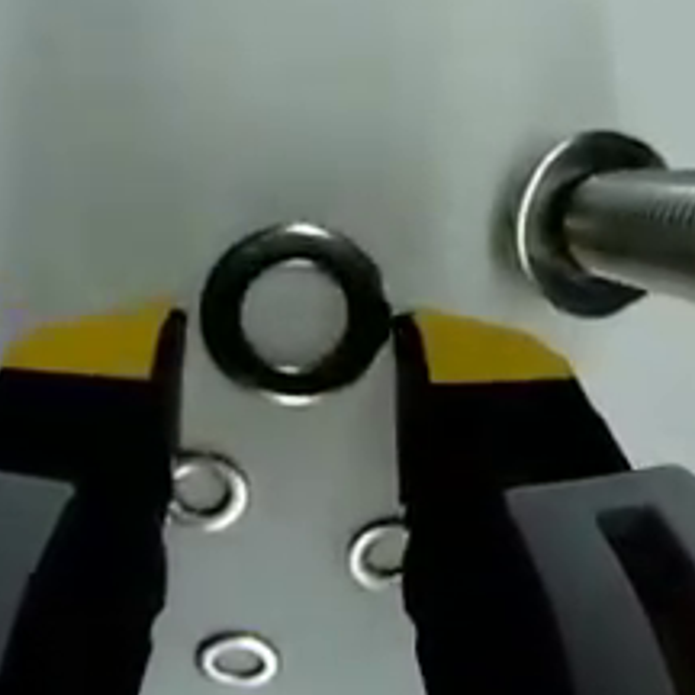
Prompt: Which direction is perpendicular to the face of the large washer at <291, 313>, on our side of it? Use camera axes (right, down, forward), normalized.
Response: (0.11, 0.27, -0.96)

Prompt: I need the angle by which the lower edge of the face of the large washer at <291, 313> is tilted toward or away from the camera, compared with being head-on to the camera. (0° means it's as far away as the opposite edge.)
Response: Away by 13°.

